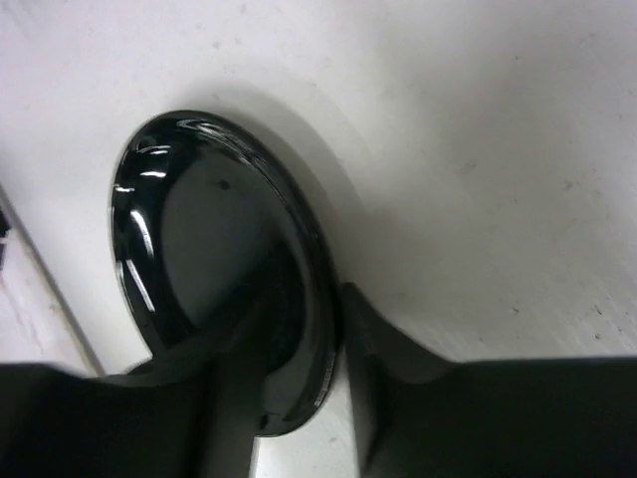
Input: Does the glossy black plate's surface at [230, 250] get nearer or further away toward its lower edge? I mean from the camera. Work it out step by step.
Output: Normal (right, down, forward): (-0.57, 0.21, -0.80)
Result: Further away
